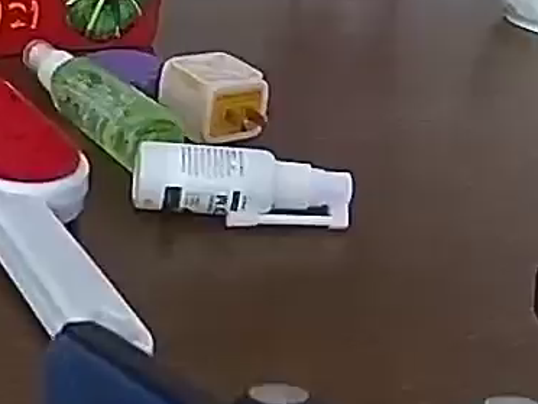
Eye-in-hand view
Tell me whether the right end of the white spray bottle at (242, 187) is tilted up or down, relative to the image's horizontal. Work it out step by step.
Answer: Ends: right (351, 209); left (133, 165)
Result: down
